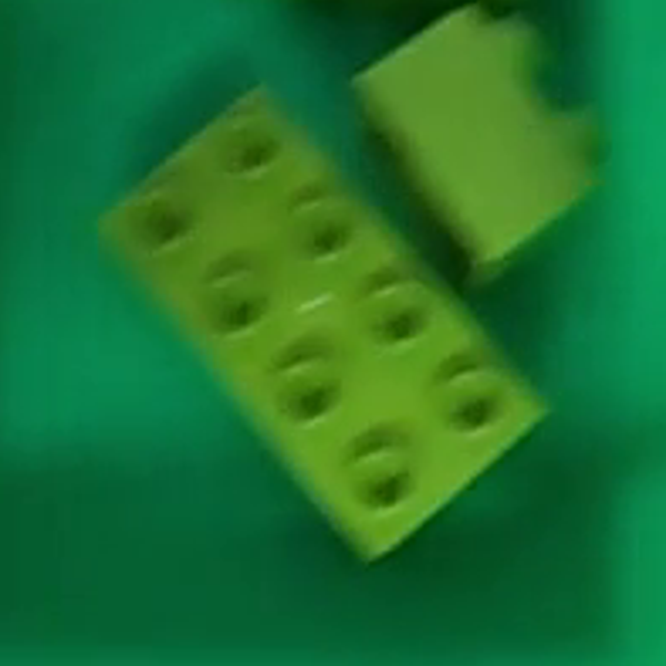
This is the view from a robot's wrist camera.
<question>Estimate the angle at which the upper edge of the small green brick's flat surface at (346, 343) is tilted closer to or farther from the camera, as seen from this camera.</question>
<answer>farther by 6 deg</answer>
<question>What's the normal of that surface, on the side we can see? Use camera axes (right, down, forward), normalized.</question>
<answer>[-0.07, -0.11, -0.99]</answer>
